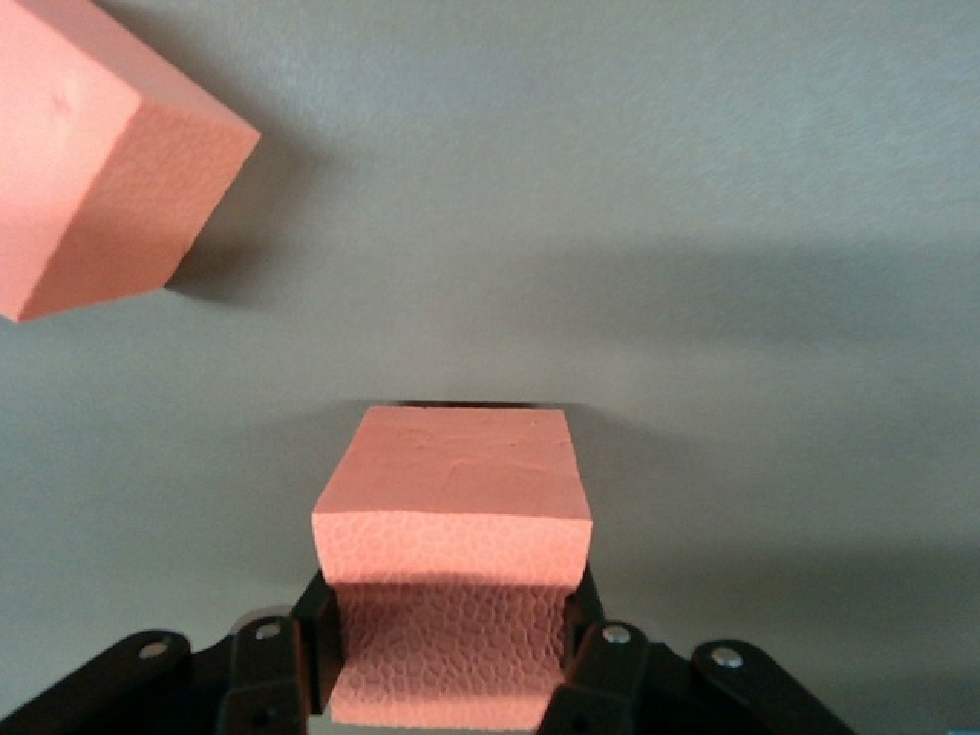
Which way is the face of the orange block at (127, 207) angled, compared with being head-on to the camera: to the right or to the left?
to the right
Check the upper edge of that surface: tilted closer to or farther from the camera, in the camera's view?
closer to the camera
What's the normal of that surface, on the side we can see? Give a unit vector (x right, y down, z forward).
x=0.79, y=0.61, z=0.12
